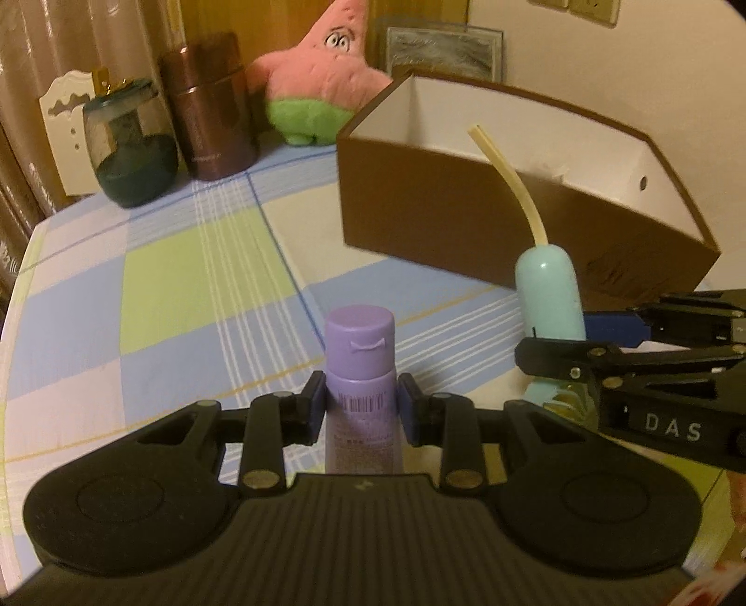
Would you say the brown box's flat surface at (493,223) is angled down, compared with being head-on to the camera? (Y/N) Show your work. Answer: Normal (right, down, forward): [-0.34, 0.76, -0.56]
Result: Y
